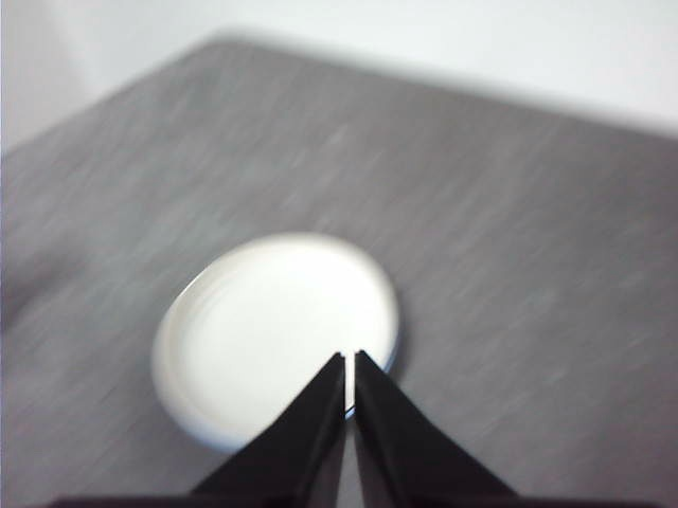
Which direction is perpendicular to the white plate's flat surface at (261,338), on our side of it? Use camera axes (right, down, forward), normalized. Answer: (-0.09, -0.67, -0.73)
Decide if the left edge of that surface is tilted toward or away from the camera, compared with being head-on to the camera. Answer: Away from the camera
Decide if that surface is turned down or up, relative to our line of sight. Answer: Up
